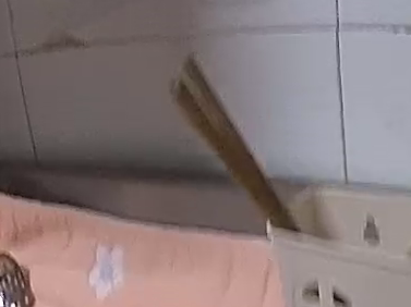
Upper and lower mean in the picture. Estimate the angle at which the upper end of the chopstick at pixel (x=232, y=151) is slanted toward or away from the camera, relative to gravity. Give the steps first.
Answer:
Ends: upper (x=172, y=68); lower (x=292, y=233)
Axis, lower to upper (right, down, forward): x=-0.58, y=-0.76, z=-0.28
Up: x=-0.16, y=-0.94, z=-0.31
Result: 2 degrees toward
